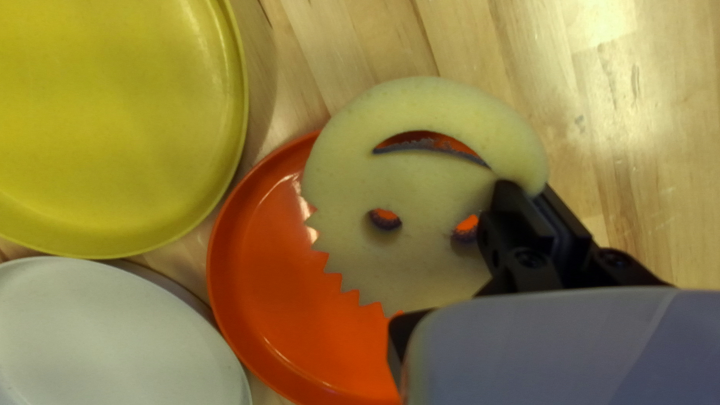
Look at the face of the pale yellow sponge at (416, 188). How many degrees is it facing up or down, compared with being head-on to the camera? Down by 25 deg.
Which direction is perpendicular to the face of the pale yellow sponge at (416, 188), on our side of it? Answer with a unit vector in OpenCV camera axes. (-0.14, 0.45, -0.88)
